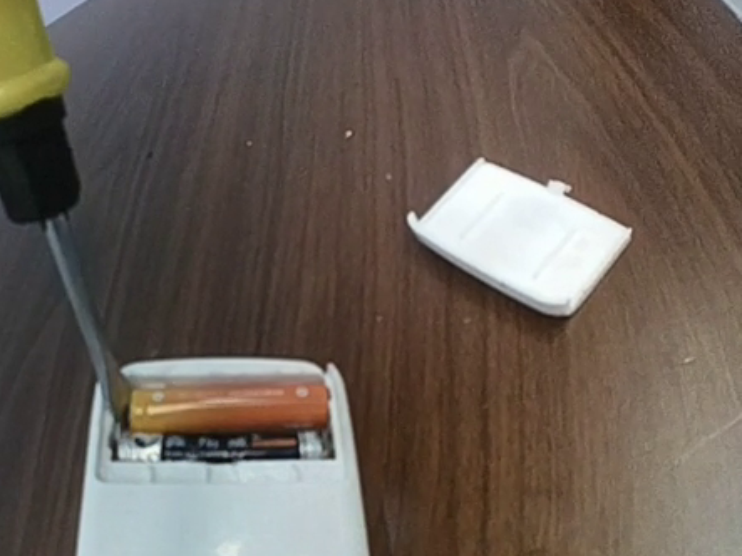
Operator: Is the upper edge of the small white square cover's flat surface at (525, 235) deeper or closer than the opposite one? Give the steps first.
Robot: Normal (right, down, forward): [-0.26, -0.62, -0.74]
Result: Deeper
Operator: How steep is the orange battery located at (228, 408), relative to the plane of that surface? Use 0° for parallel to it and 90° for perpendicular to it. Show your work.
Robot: Ends: right (327, 406); left (129, 410)
Axis, left to right (right, down, forward): [0.96, 0.01, 0.27]
Other normal: [-0.26, -0.62, -0.74]
Result: 28°
